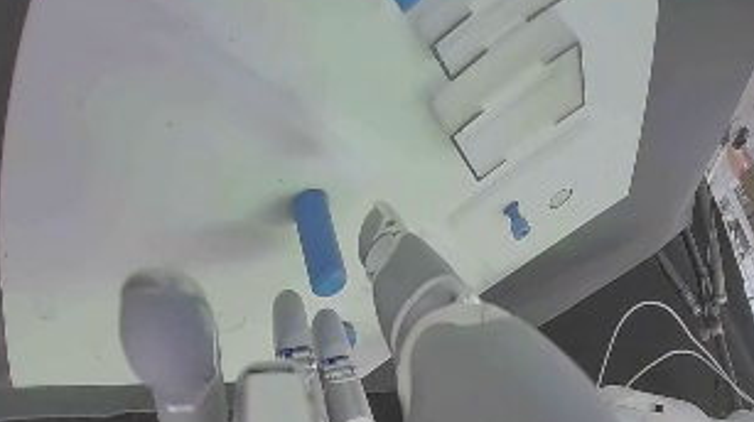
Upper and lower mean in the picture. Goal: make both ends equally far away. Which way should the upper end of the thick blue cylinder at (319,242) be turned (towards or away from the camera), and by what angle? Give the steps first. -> Ends: upper (306,190); lower (333,294)
Axis, lower to upper (right, down, forward): x=-0.32, y=-0.73, z=0.60
Result: turn it 37° towards the camera
